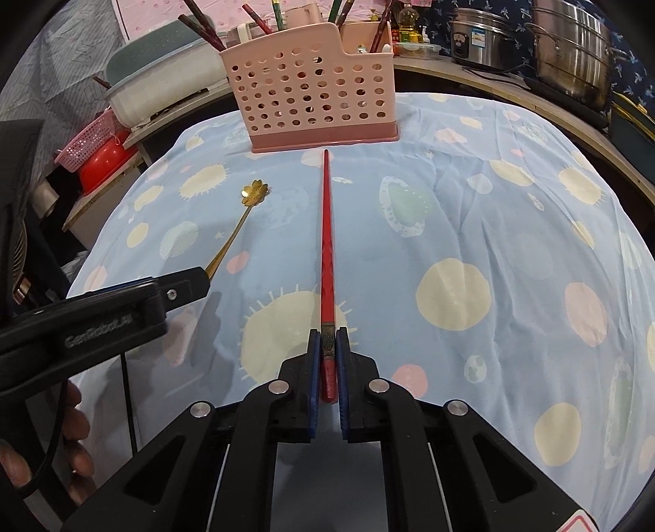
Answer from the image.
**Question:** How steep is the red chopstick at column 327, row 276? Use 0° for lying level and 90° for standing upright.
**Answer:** 3 degrees.

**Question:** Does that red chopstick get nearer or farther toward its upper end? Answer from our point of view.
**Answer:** Farther.

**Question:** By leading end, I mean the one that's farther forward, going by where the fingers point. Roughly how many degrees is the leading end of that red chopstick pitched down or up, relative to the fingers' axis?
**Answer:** Up by 37 degrees.

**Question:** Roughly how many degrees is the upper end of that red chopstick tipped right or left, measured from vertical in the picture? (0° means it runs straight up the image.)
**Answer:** Left by 1 degree.

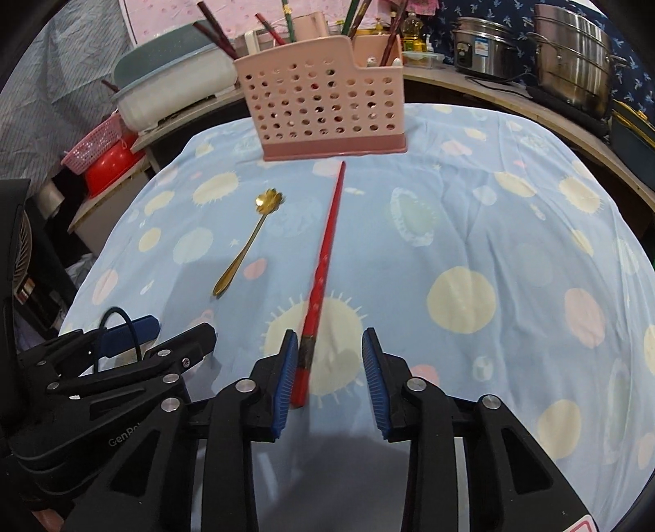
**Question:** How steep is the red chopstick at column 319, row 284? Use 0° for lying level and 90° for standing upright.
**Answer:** 1 degree.

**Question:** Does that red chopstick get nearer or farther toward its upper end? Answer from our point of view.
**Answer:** Farther.

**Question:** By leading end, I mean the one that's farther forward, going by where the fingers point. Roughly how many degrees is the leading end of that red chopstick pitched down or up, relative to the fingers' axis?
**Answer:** Up by 38 degrees.

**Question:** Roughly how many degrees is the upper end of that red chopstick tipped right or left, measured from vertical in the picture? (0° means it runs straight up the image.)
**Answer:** Right by 11 degrees.

